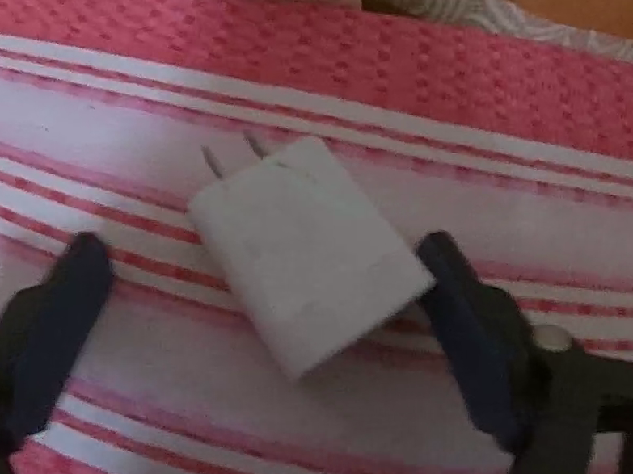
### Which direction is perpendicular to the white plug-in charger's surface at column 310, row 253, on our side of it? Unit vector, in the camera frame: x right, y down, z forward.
[-0.07, -0.30, -0.95]

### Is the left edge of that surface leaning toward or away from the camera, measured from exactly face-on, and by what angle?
away from the camera by 5°

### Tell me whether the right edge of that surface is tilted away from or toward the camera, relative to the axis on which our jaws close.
toward the camera

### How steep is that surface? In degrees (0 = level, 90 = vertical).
10°

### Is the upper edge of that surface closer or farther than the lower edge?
farther

